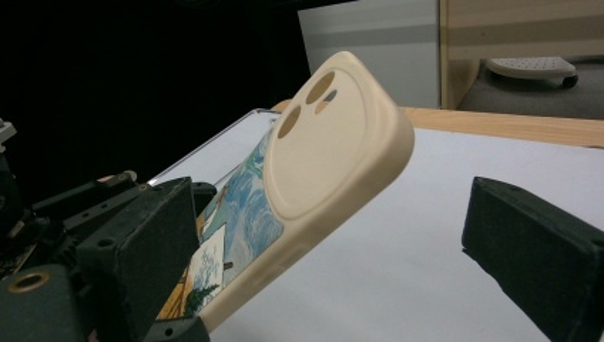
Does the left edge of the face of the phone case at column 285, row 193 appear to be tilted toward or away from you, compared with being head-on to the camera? Away.
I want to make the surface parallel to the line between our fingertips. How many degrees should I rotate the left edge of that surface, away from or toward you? Turn it 49 deg toward me.
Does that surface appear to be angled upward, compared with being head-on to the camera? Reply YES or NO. YES
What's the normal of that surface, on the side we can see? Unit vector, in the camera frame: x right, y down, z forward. x=-0.75, y=-0.44, z=-0.50
